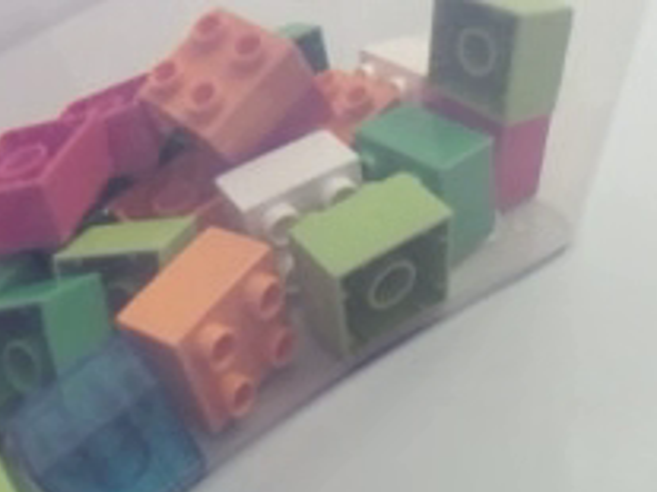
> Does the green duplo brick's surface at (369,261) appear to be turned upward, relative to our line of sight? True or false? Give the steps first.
Normal (right, down, forward): [0.54, 0.55, -0.64]
Result: false
